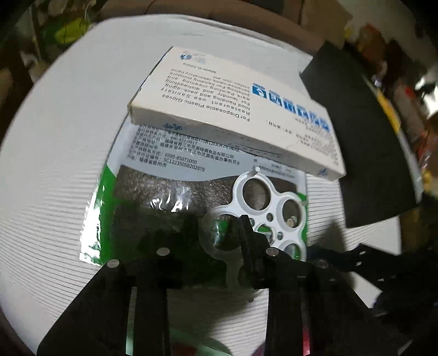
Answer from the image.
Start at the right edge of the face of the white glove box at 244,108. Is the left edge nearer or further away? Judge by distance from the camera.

Nearer

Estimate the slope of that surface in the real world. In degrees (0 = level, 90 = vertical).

3°

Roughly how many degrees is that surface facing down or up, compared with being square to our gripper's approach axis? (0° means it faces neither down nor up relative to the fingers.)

Up by 36°

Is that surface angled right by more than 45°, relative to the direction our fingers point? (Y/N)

N

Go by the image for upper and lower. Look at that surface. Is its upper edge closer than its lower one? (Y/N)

N

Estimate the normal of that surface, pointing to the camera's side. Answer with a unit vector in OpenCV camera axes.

x=0.31, y=-0.33, z=-0.89

